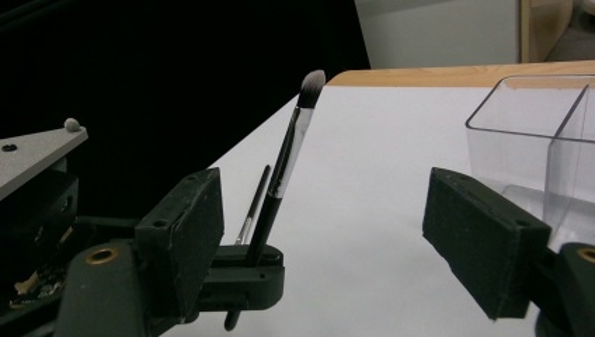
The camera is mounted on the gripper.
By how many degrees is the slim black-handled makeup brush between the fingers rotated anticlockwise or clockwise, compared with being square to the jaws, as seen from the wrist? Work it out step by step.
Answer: Ends: lower (x=249, y=266); upper (x=318, y=69)
Axis, upper to lower (right, down, forward): x=-0.31, y=0.81, z=0.49
Fingers: x=-0.01, y=-0.30, z=0.96
Result: clockwise by 18°
